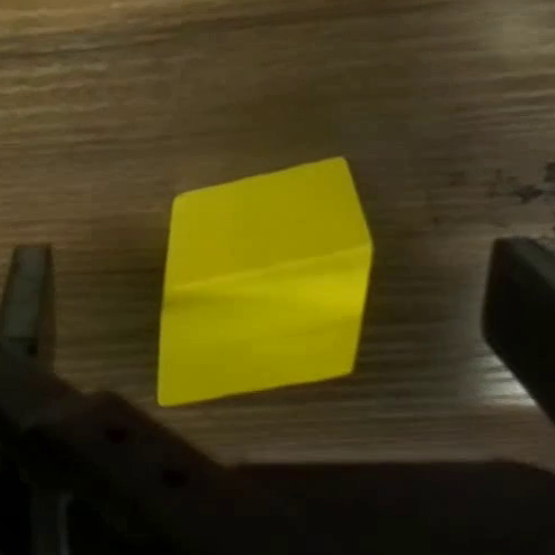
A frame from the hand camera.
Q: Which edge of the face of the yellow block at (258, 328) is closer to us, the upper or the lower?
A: Upper.
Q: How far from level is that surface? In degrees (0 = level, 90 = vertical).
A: 3 degrees.
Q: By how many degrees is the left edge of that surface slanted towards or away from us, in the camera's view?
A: 3 degrees towards.
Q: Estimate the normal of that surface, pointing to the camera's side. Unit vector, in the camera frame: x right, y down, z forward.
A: [0.07, 0.60, -0.80]
